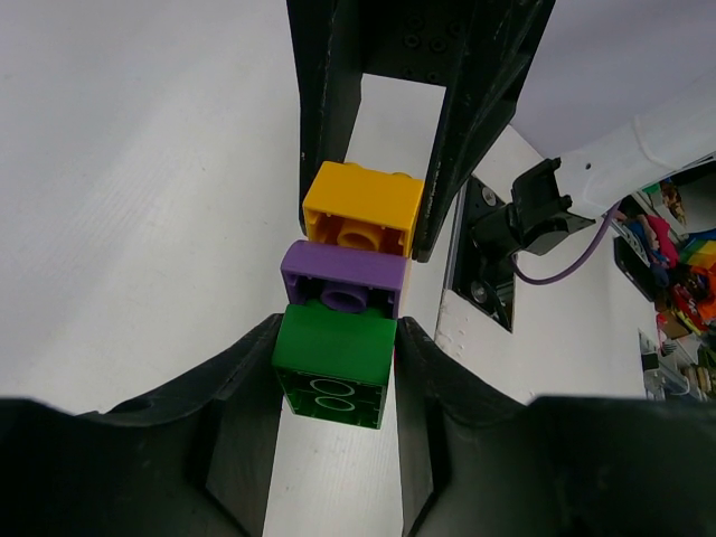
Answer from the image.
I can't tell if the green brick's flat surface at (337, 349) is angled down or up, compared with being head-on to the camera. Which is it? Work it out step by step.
Normal (right, down, forward): x=-0.02, y=-0.52, z=-0.85
Result: Up.

